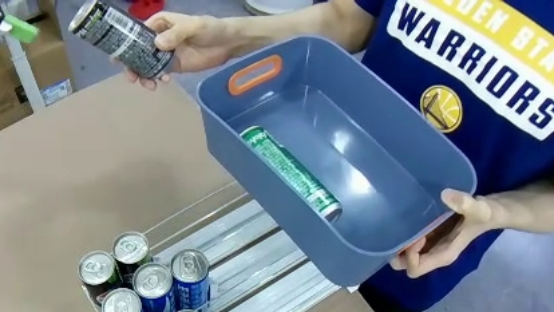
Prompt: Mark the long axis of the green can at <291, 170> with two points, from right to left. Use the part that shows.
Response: <335, 214> and <246, 128>

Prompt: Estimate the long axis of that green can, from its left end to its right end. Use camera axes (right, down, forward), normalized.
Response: [0.67, 0.65, -0.36]

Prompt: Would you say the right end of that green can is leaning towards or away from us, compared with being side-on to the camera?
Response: Towards us.

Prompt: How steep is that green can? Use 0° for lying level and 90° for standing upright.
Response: 4 degrees.

